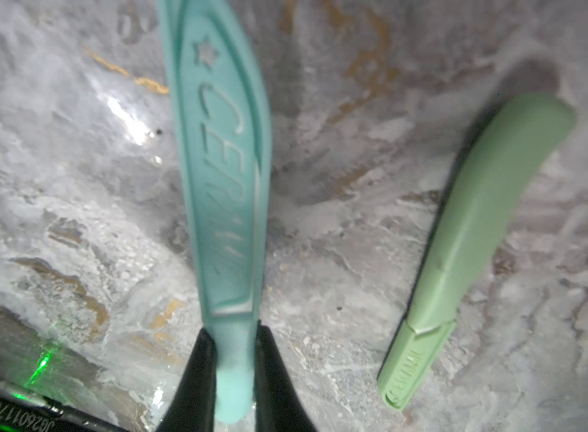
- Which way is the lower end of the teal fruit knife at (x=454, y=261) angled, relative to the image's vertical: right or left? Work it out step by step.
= Ends: lower (x=389, y=406); upper (x=529, y=93)
Result: left
